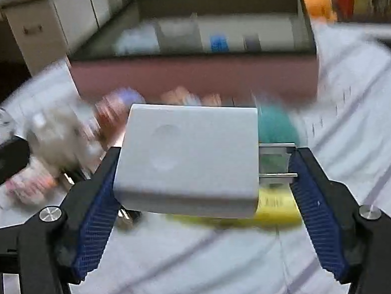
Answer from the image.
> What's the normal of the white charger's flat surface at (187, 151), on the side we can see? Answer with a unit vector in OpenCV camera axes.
x=-0.03, y=-0.49, z=-0.87
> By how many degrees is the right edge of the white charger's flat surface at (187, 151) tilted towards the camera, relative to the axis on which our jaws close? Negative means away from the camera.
0
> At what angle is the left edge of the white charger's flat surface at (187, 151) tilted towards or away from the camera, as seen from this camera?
Away by 4°.
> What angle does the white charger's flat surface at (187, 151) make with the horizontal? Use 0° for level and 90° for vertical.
17°.
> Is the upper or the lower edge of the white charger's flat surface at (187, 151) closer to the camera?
Lower.
